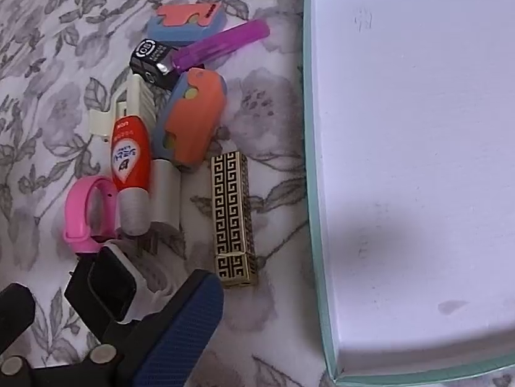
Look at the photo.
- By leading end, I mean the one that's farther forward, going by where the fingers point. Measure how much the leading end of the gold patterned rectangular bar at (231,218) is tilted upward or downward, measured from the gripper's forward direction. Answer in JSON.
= {"direction": "up", "degrees": 50}
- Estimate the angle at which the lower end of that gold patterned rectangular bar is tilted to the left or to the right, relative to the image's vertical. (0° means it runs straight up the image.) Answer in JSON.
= {"direction": "right", "degrees": 4}
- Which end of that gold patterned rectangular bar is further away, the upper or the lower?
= the upper end
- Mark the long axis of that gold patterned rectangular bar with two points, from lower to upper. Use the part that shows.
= (237,286) and (228,151)
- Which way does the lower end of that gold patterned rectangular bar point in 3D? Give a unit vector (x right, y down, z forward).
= x=0.07, y=0.92, z=-0.39
